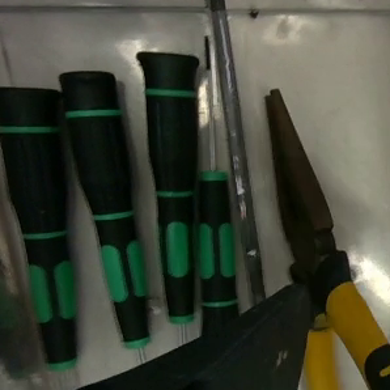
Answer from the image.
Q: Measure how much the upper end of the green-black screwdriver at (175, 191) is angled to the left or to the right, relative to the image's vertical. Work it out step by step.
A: Ends: upper (168, 53); lower (182, 324)
Result: 3° left
